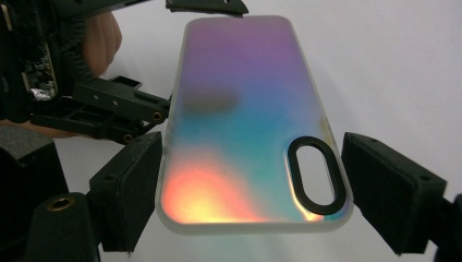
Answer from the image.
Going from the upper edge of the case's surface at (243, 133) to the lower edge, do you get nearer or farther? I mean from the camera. Nearer
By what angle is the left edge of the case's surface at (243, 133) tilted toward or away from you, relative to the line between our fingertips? 0°
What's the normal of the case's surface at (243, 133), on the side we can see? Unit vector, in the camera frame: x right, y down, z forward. (0.01, -0.55, -0.84)
